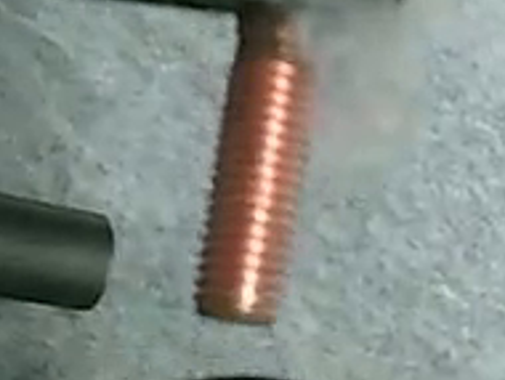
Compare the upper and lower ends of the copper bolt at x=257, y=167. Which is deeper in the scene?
upper
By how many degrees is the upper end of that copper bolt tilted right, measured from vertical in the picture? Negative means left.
8
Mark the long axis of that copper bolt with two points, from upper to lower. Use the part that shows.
x=279, y=9 and x=236, y=321
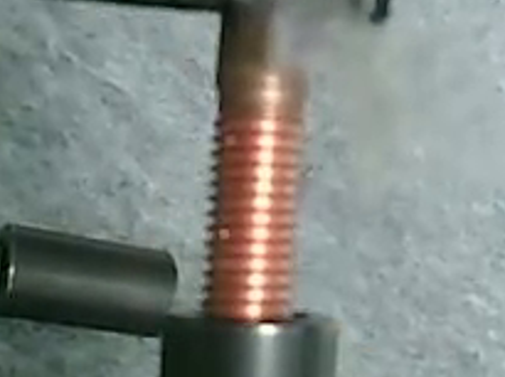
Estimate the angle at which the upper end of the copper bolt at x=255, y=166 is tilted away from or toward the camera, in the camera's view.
3 degrees toward
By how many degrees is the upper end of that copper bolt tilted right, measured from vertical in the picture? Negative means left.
3
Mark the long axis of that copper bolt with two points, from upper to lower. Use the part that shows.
x=263, y=7 and x=248, y=322
